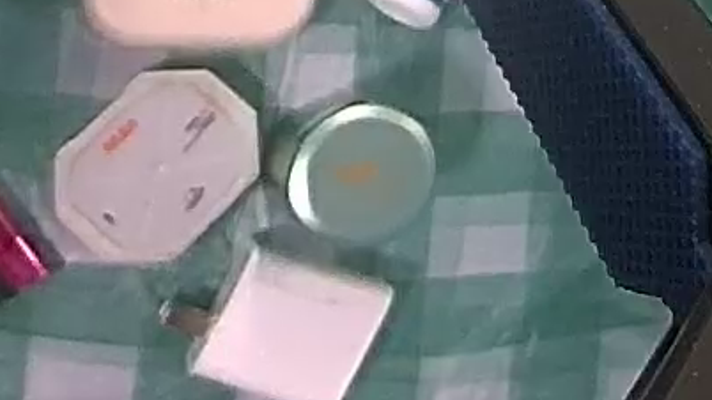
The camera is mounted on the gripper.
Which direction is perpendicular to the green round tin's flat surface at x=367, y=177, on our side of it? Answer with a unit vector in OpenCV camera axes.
(0.22, 0.16, -0.96)
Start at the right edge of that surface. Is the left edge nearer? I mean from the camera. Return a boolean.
True
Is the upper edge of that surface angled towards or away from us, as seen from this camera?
Towards
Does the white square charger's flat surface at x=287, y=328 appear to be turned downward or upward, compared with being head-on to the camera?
Down
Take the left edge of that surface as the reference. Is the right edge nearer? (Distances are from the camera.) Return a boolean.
False
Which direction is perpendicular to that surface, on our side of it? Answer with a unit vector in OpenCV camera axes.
(0.22, 0.12, -0.97)
